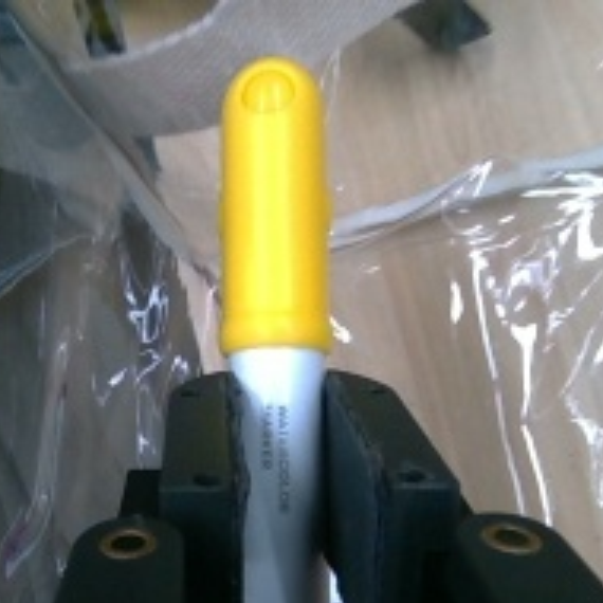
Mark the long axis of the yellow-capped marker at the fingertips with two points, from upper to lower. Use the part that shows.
(274, 58) and (273, 352)
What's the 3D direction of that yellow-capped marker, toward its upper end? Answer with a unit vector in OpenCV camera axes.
(0.00, -0.98, 0.19)
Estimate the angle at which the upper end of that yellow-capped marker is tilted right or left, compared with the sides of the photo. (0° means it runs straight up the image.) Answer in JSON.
{"direction": "none", "degrees": 0}
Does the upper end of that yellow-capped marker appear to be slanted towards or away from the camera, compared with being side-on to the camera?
Away
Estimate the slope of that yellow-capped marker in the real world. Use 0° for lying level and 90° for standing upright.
3 deg
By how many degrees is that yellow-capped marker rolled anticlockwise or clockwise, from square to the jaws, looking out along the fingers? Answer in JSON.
{"direction": "none", "degrees": 0}
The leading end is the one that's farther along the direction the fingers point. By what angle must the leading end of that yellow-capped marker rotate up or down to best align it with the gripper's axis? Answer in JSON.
{"turn": "down", "degrees": 68}
